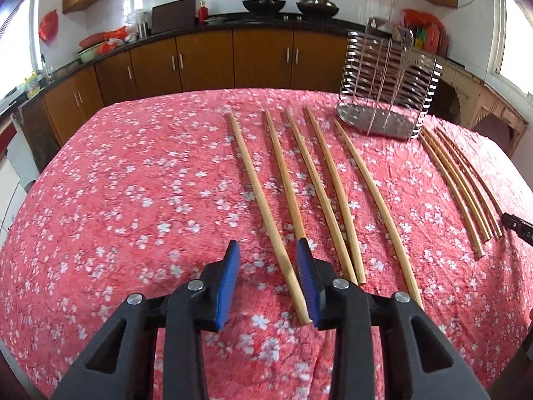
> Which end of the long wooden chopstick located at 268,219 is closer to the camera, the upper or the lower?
Lower
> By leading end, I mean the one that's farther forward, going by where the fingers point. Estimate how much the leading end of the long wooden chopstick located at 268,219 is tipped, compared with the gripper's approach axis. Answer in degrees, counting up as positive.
32
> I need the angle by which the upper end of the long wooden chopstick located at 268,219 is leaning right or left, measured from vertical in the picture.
Left by 20°
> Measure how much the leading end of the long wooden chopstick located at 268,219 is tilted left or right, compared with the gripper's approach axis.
Left by 19°
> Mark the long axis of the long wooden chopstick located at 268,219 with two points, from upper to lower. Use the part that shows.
230,112 and 307,323
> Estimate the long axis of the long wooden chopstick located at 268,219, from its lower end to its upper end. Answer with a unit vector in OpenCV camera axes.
x=-0.28, y=-0.73, z=0.62
